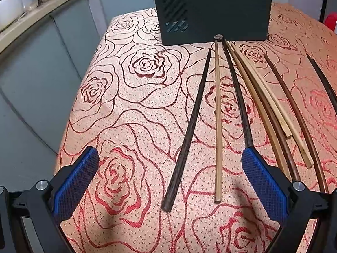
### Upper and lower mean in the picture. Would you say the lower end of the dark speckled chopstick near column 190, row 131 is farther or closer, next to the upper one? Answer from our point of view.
Closer.

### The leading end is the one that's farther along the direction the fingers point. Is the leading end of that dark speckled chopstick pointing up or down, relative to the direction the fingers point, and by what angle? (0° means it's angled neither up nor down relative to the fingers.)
33° up.

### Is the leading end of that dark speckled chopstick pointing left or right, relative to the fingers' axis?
Right.

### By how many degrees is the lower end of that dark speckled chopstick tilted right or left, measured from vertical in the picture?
16° left.

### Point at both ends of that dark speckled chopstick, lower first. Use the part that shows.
column 165, row 211 and column 211, row 48

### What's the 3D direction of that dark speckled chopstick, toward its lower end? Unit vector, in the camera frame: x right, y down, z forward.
x=-0.30, y=0.80, z=-0.53

